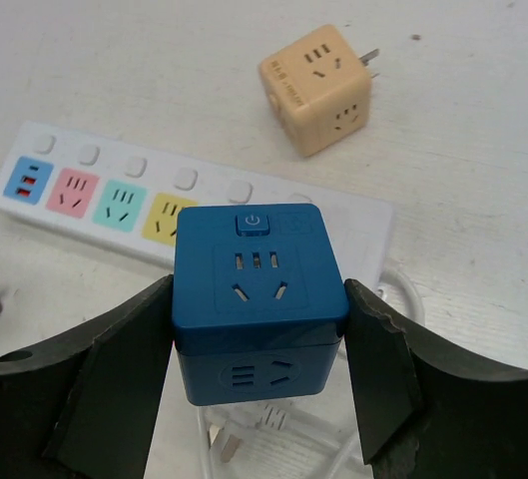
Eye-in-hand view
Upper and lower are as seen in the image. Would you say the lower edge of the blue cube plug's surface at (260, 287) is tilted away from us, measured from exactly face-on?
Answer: no
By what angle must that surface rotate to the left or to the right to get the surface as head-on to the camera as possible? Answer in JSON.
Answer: {"turn": "left", "degrees": 2}
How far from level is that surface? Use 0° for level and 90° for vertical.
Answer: 31°
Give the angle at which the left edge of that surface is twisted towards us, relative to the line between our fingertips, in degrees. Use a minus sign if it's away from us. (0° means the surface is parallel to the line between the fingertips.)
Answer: 4
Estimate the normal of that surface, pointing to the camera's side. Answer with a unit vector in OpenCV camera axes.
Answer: x=0.04, y=-0.68, z=-0.73
